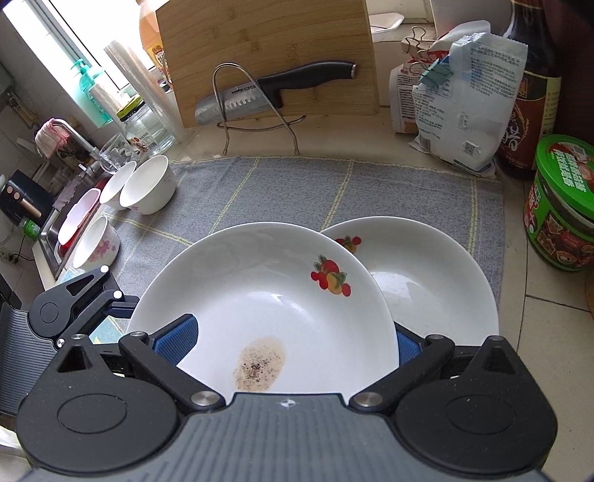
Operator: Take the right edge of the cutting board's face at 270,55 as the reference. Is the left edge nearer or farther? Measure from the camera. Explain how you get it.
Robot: Normal (right, down, forward): [-0.52, 0.53, -0.66]
Result: farther
